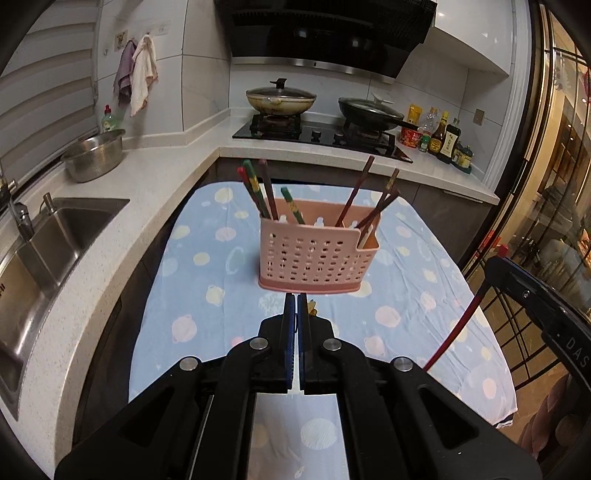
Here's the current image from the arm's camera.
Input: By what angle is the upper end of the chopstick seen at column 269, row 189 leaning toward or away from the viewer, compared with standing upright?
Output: 18° toward the viewer
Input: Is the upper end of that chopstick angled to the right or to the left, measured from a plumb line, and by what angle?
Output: 12° to the left
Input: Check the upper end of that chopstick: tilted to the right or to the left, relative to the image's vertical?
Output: To the left
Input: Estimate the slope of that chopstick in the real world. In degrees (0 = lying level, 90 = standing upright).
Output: 69°
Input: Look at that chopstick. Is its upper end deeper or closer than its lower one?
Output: Closer
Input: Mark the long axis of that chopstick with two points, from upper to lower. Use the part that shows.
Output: column 262, row 159 and column 276, row 220
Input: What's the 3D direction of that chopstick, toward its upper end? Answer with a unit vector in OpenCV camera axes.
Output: [-0.06, -0.50, -0.87]
